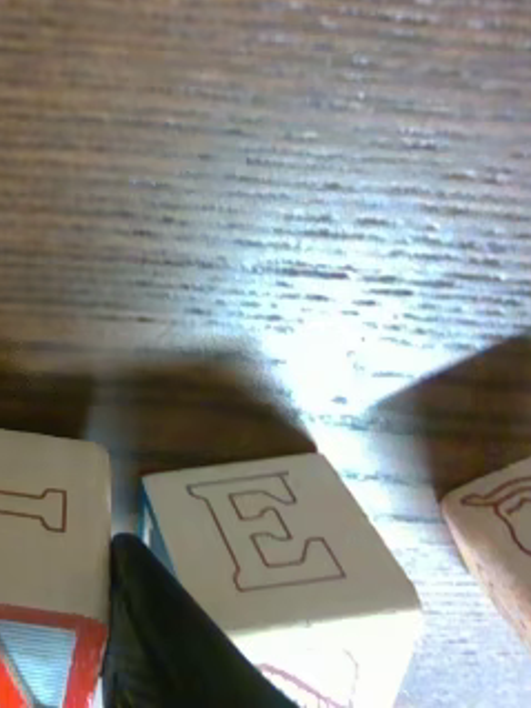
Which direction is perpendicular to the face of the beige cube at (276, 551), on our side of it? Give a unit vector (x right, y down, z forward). (0.16, -0.86, -0.49)
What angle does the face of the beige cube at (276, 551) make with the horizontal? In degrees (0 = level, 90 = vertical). 85 degrees
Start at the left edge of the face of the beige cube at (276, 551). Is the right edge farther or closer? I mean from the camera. farther
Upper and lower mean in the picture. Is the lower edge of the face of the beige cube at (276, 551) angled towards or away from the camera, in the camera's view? towards
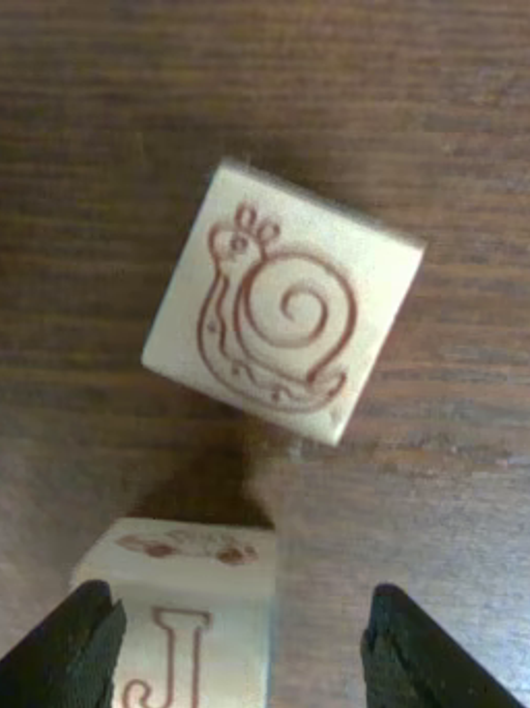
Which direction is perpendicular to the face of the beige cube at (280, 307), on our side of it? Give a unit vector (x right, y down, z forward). (-0.04, 0.09, -1.00)
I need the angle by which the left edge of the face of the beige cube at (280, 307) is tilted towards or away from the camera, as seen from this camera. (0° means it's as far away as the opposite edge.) 1 degree away
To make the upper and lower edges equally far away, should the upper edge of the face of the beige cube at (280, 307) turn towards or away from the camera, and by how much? turn it 1 degree away from the camera
